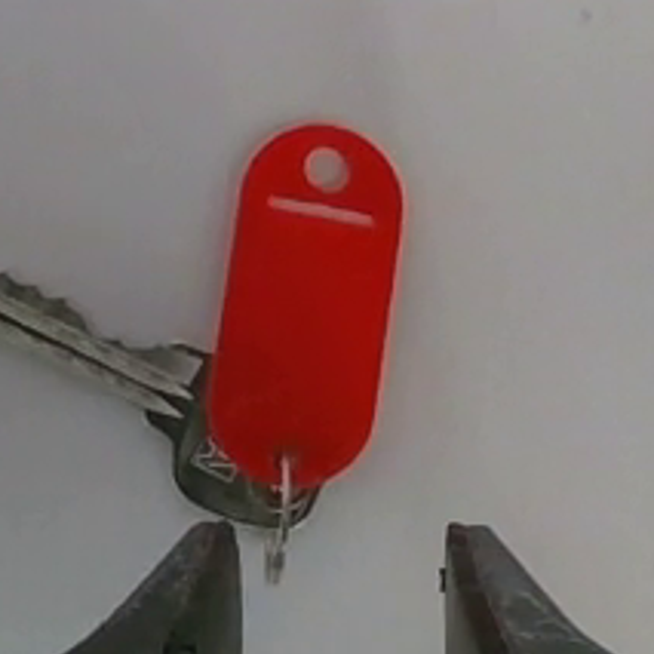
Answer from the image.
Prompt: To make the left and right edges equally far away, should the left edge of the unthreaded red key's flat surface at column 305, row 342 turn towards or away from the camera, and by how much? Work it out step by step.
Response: Normal (right, down, forward): [0.15, -0.12, -0.98]
Result: Turn it away from the camera by 8 degrees.

